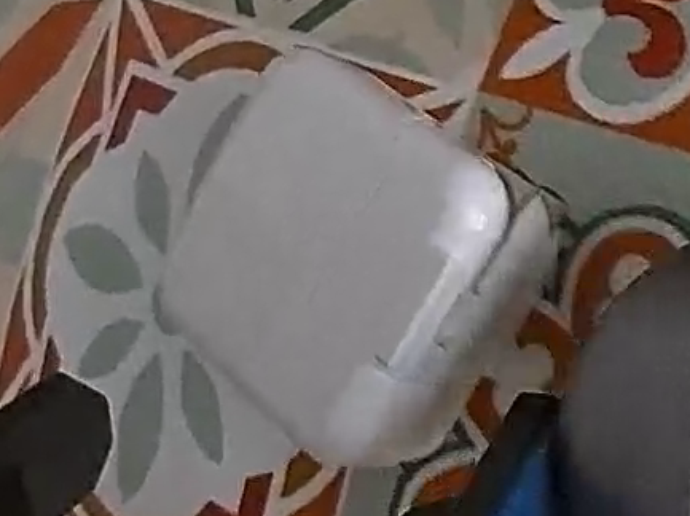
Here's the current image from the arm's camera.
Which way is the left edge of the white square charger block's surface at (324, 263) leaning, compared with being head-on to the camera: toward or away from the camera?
Away.
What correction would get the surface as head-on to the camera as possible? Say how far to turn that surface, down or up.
Turn it 9 degrees down.
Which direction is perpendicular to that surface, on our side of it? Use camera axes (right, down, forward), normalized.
(-0.53, -0.14, -0.84)
